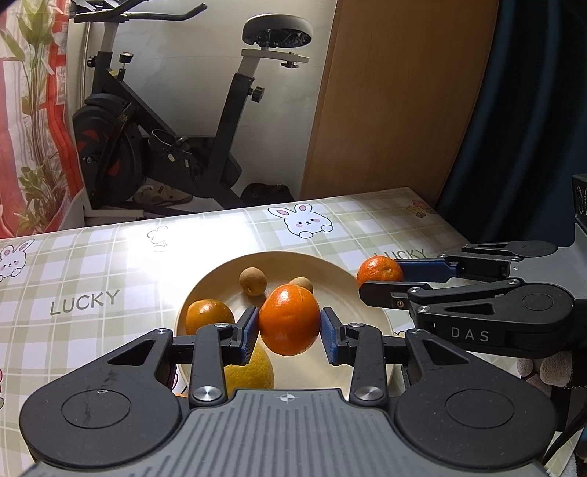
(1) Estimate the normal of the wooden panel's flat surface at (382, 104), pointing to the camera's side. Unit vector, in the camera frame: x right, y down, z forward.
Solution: [-0.10, 0.62, -0.78]
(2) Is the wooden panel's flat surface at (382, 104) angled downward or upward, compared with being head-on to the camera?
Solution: down
